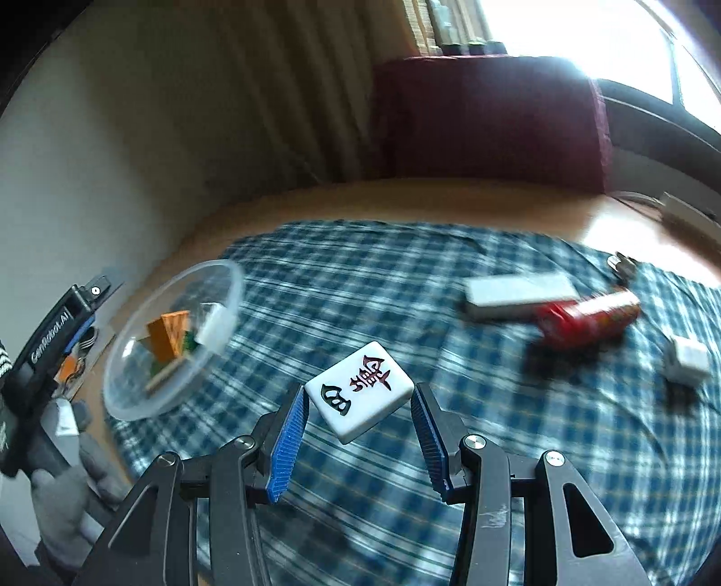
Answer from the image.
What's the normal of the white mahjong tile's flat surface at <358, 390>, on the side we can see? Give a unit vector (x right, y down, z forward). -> (-0.06, -0.66, -0.75)
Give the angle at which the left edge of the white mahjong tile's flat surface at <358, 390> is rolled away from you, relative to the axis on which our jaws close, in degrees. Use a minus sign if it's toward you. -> 4
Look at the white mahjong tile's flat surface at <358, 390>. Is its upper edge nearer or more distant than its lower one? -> more distant
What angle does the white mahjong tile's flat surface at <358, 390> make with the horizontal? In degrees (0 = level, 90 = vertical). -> 13°
